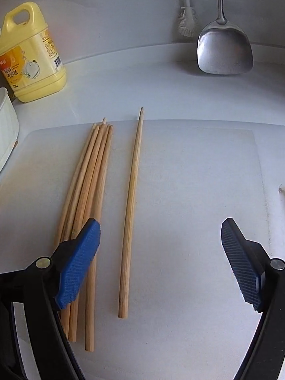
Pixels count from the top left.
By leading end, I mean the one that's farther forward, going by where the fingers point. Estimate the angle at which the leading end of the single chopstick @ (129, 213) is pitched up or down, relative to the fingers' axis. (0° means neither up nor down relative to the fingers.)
40 degrees up
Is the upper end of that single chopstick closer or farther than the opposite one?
Farther
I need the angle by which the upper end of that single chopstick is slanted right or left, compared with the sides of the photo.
5 degrees right
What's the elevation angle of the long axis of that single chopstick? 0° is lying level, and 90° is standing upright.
0 degrees
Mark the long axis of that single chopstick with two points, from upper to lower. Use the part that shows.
(142, 107) and (122, 318)
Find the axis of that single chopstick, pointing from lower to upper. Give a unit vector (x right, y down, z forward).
x=0.06, y=-0.86, z=0.51
